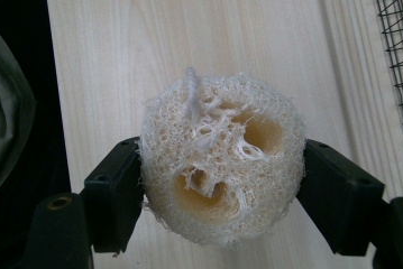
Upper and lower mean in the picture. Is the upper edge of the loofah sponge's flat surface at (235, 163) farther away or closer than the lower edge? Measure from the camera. closer
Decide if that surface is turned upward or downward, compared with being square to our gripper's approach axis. up
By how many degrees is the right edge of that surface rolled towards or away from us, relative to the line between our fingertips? away by 3 degrees
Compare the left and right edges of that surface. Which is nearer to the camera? left
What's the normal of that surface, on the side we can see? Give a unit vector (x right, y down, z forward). x=0.09, y=0.07, z=-0.99
